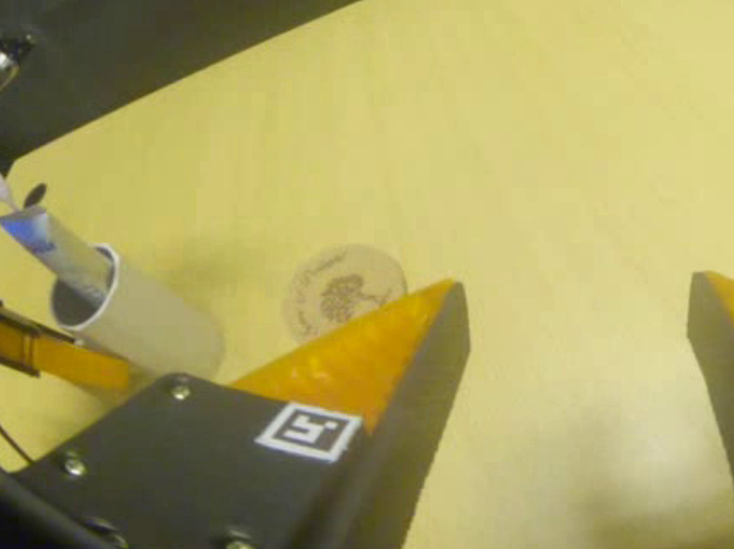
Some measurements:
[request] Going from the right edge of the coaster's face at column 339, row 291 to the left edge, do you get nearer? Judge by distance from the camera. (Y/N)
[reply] N
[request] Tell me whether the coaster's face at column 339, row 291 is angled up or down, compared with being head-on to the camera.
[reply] up
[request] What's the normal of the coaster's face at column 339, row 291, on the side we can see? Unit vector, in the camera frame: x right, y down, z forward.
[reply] [-0.48, -0.44, -0.76]
